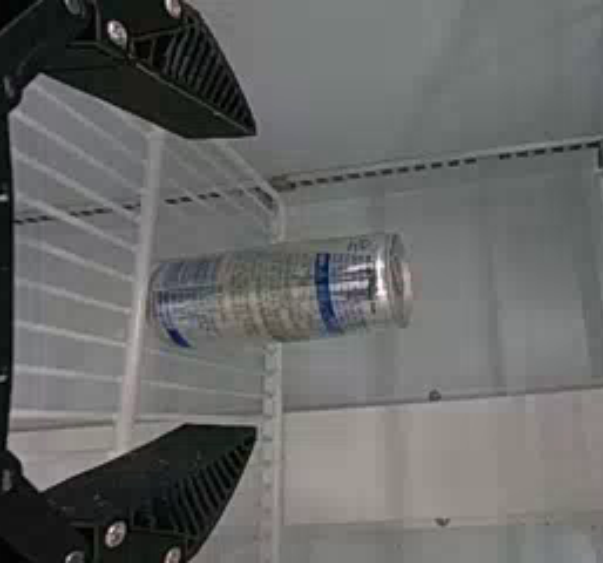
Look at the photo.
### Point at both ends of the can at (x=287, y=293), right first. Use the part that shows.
(x=410, y=278) and (x=147, y=309)

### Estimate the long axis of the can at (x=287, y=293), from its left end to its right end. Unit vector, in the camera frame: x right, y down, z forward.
x=0.92, y=-0.12, z=-0.36

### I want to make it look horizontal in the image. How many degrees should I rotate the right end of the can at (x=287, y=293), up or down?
turn it down by 7 degrees

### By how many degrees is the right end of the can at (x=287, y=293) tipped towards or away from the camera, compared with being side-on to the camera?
towards the camera by 24 degrees

